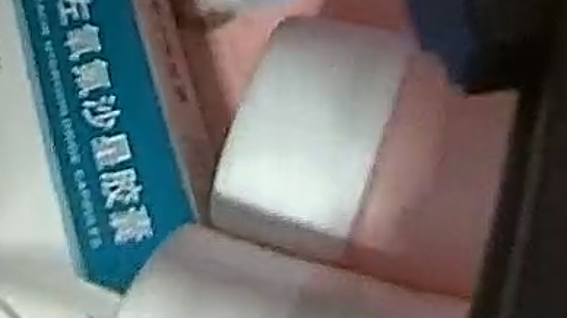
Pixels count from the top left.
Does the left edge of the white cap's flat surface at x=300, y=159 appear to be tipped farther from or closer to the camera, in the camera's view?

farther

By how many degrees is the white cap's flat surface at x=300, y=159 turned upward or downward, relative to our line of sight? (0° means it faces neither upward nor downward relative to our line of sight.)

down by 5 deg

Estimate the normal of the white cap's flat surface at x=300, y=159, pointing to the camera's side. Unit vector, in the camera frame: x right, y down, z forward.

x=-0.25, y=0.08, z=-0.97

